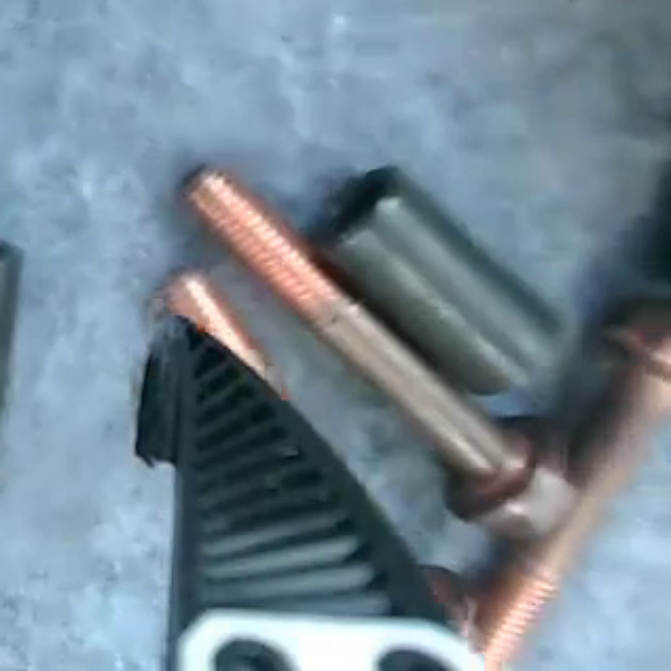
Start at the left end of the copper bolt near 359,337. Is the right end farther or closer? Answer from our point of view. Farther.
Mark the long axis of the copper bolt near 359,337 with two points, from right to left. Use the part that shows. 554,525 and 194,178
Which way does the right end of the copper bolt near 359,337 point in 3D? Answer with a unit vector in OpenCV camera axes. [0.66, 0.66, 0.34]
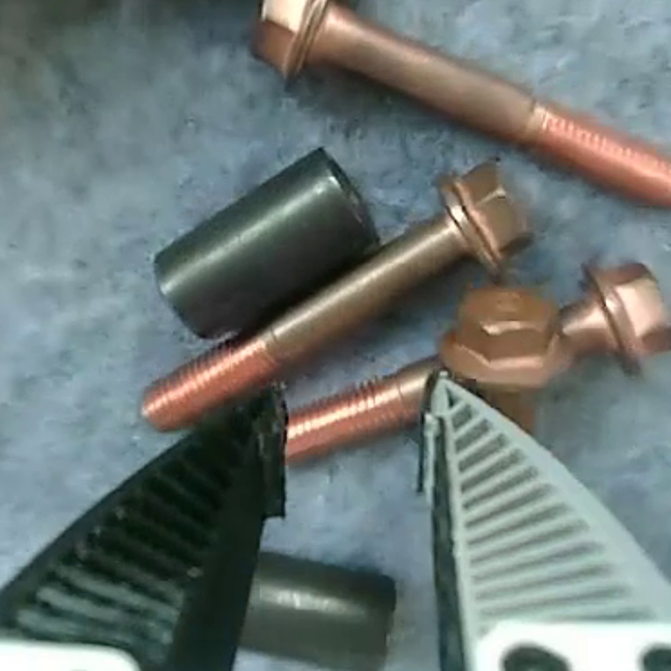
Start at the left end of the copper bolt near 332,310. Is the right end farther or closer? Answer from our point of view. Closer.
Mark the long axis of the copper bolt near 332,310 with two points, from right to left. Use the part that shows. 516,199 and 148,422
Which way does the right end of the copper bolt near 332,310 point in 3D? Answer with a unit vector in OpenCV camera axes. [0.83, -0.50, -0.24]
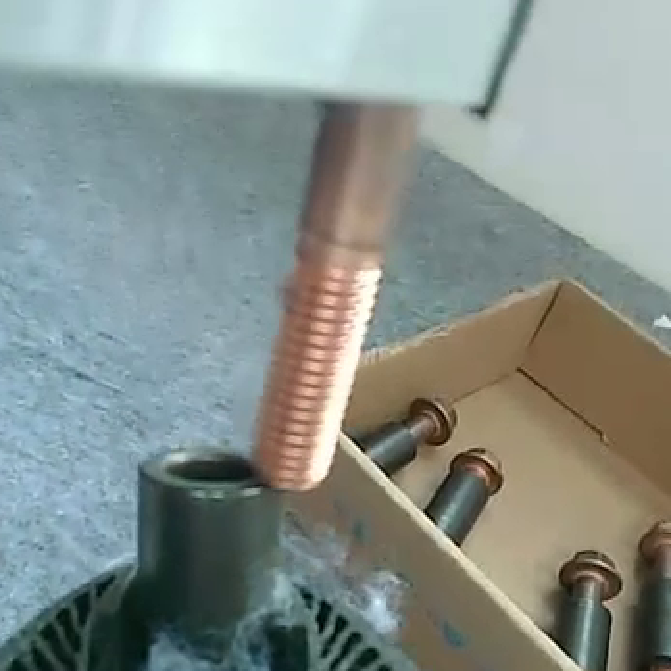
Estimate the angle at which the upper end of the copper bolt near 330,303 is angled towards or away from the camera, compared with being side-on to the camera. Towards by 15 degrees.
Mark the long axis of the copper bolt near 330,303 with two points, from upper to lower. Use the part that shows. 377,100 and 287,490
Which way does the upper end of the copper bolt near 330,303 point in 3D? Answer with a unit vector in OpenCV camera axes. [0.22, -0.93, -0.28]
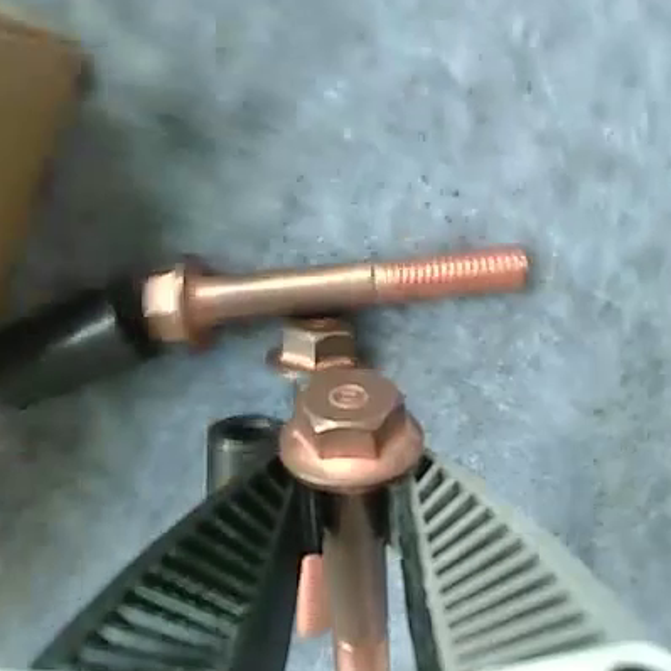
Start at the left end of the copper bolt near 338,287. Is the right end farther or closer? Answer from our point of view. Closer.
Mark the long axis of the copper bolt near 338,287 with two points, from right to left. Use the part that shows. 529,267 and 143,307
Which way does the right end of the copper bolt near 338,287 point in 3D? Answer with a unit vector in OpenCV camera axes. [0.98, -0.09, -0.17]
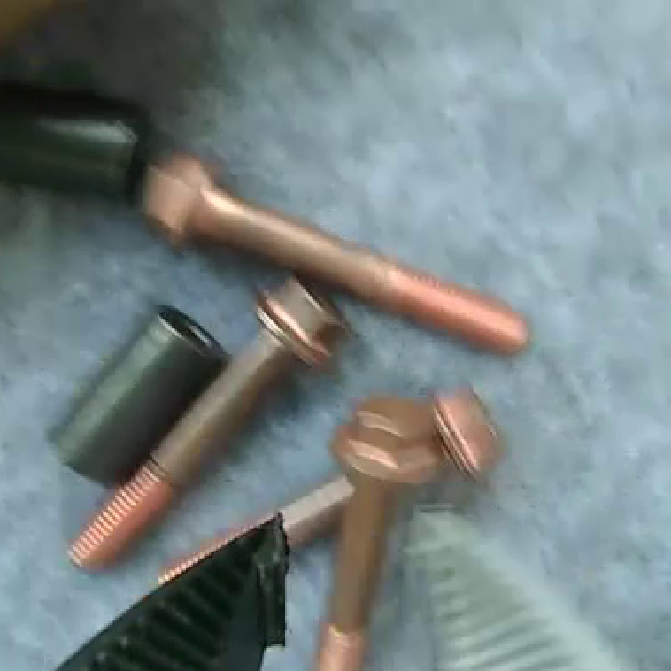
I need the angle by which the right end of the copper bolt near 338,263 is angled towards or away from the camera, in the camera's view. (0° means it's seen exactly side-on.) Away by 4 degrees.
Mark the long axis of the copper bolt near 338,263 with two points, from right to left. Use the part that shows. 527,340 and 144,184
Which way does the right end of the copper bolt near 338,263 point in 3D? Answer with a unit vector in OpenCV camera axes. [0.93, 0.37, 0.09]
